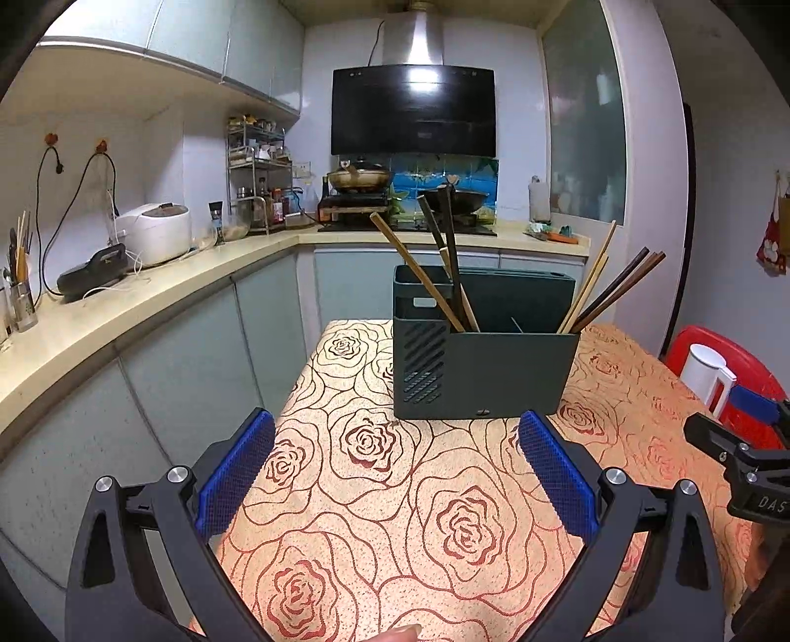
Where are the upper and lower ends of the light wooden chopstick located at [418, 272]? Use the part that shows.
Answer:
[372, 213] and [463, 332]
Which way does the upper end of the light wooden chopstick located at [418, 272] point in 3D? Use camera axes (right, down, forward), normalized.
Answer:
x=-0.57, y=-0.61, z=-0.55
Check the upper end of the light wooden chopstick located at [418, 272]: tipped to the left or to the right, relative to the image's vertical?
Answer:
to the left
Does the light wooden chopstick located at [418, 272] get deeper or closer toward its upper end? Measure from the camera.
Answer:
closer
